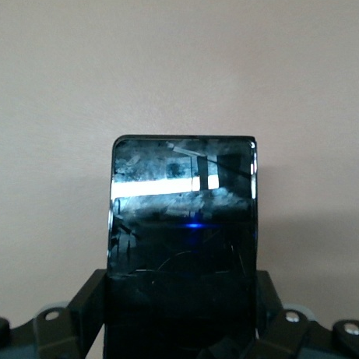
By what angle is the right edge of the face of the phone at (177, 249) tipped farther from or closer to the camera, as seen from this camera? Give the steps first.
Normal (right, down, forward): [-0.07, -0.10, -0.99]
Result: 4 deg closer.
